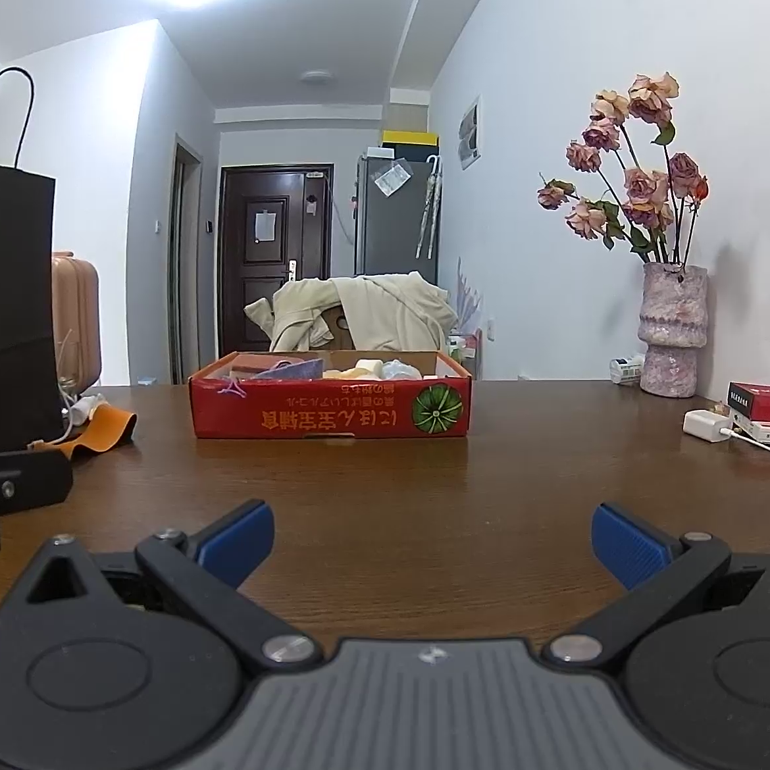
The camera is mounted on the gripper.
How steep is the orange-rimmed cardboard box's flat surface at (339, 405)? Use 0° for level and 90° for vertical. 87°
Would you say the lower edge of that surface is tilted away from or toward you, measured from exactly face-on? away
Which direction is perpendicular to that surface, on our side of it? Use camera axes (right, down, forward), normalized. x=0.06, y=0.26, z=-0.96
